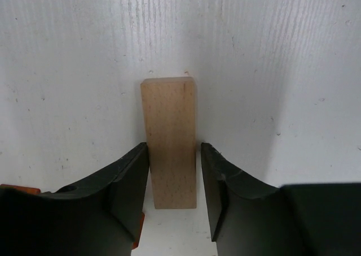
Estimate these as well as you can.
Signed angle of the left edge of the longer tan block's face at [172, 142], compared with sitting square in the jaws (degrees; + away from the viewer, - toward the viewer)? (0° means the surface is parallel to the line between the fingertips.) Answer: 1
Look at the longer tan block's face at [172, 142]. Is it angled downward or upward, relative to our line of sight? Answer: Down
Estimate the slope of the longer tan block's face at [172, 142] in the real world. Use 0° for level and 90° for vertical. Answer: 1 degree
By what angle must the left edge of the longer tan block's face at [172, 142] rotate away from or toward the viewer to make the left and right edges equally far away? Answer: Turn it 4 degrees toward the viewer
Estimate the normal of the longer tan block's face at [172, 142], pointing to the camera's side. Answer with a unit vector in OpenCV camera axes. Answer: [-0.03, 0.38, -0.92]
